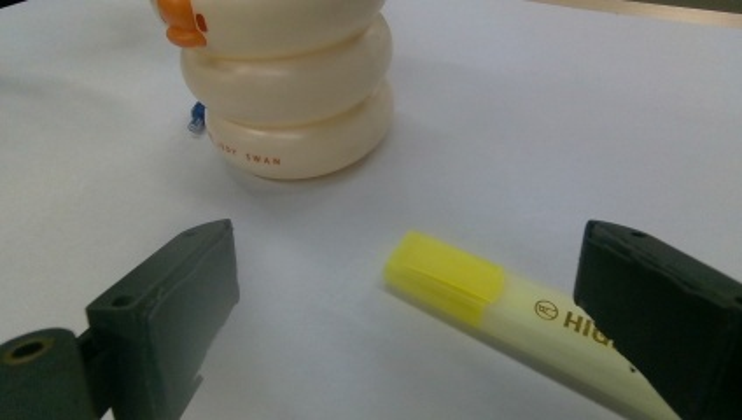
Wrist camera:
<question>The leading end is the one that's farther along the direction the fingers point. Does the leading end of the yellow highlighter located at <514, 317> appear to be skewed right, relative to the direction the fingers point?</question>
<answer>No.</answer>
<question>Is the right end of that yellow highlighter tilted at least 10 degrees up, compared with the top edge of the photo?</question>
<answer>No.</answer>
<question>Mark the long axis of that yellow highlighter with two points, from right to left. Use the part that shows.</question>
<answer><679, 415> and <396, 247></answer>
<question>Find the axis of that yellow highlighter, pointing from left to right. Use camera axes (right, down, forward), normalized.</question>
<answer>[0.80, 0.45, -0.40]</answer>
